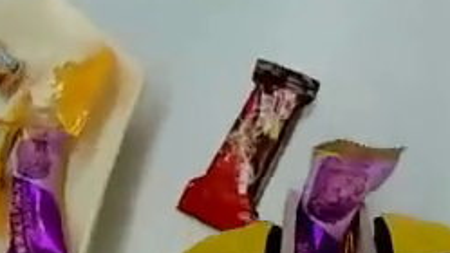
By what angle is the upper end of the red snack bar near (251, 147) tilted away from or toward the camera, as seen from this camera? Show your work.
Ends: upper (293, 67); lower (209, 226)
Axis, lower to upper (right, down, forward): (0.47, -0.79, 0.39)
Result: Away by 24°.
